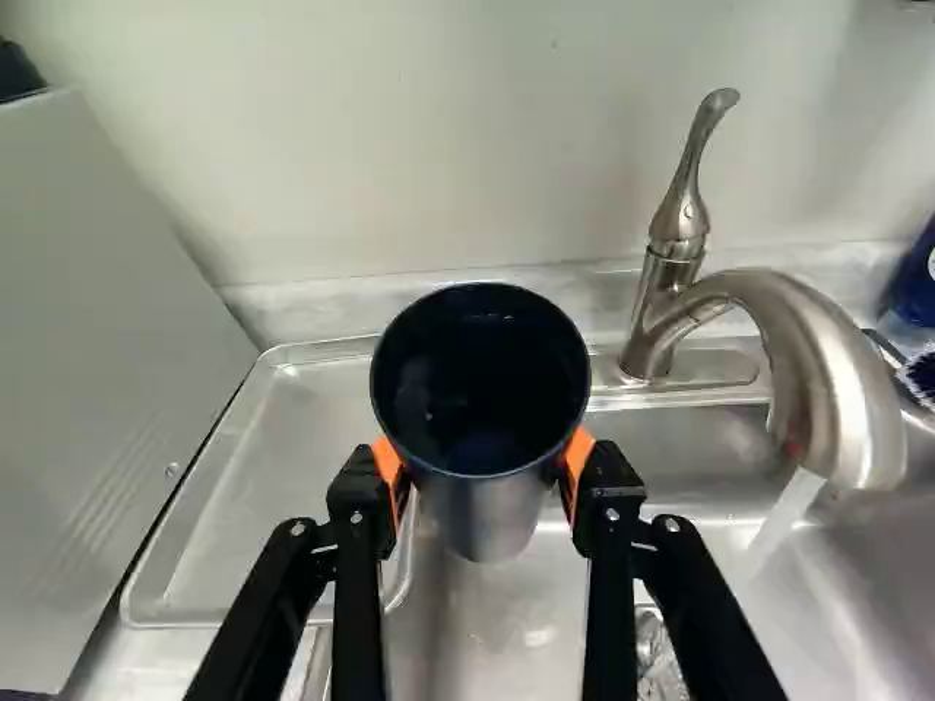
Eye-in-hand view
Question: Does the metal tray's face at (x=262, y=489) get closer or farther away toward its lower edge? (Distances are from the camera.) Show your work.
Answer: Normal (right, down, forward): [-0.09, -0.75, -0.66]
Result: closer

